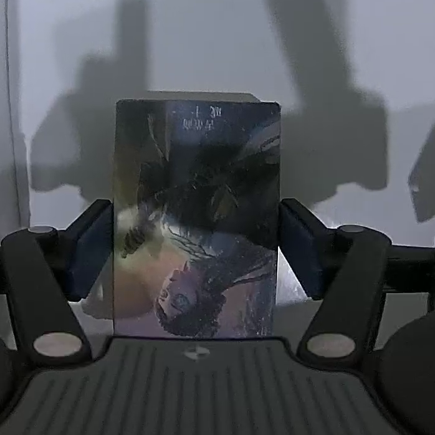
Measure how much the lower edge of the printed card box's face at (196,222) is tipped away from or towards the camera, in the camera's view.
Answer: 0°
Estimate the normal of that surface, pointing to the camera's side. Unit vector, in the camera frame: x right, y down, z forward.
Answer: x=0.01, y=0.00, z=-1.00
